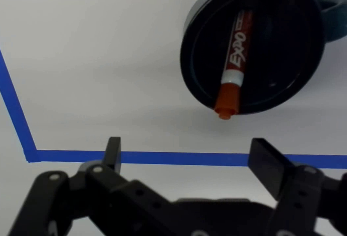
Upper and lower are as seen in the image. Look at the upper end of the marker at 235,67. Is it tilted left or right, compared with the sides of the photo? Right
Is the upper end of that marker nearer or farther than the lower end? Farther
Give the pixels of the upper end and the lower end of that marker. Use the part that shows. 246,10 and 224,119
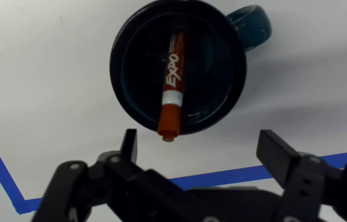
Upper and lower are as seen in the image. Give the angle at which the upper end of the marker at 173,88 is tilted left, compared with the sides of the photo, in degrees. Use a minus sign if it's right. -6
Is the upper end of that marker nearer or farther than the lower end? Farther
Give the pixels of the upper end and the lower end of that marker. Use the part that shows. 179,32 and 167,141
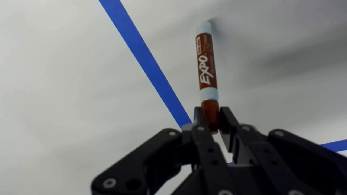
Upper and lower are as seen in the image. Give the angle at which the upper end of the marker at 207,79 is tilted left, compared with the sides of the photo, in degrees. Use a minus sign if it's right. 6
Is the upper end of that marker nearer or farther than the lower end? Farther
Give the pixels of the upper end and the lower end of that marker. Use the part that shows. 202,22 and 213,134
